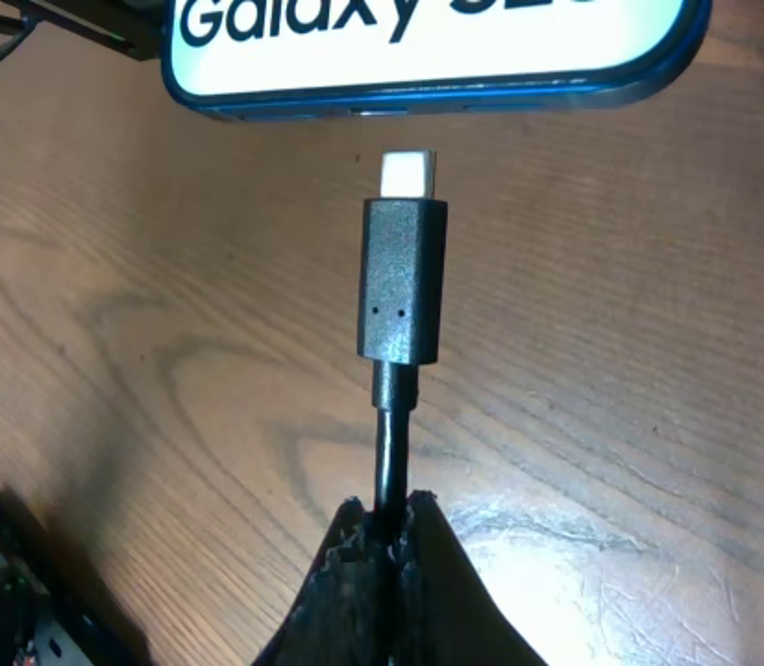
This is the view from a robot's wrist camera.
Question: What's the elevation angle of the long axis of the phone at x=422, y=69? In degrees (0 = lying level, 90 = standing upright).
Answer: 12 deg

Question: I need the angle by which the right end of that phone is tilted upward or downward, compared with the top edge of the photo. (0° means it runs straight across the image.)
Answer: up by 1 deg

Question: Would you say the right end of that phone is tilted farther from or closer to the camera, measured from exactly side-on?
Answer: closer

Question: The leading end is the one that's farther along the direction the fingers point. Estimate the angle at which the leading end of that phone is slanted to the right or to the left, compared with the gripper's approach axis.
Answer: left by 67 deg

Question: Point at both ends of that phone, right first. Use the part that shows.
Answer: x=699, y=66 and x=163, y=73

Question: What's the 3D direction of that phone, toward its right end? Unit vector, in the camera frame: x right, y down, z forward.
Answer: [0.93, 0.15, -0.35]

